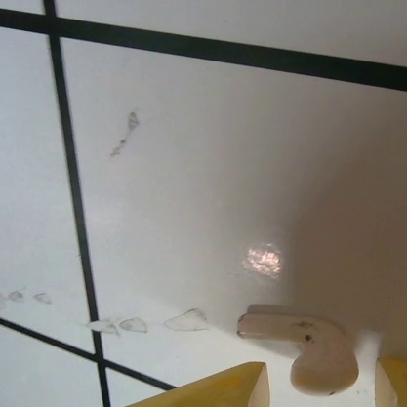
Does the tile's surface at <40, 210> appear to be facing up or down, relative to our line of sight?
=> Down.
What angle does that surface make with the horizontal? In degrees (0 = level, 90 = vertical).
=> 0 degrees.
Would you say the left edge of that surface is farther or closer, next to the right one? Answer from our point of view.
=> Farther.
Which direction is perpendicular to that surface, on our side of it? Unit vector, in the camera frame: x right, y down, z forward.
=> [-0.54, 0.30, -0.79]
